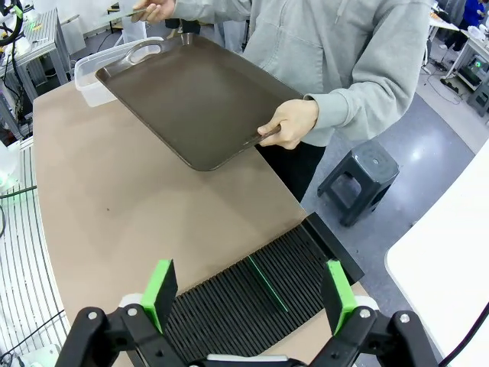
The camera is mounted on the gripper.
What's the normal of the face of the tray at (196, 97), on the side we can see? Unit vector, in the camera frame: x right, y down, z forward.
(0.13, -0.57, -0.81)
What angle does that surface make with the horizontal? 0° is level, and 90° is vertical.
3°.
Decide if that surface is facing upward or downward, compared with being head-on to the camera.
Upward.
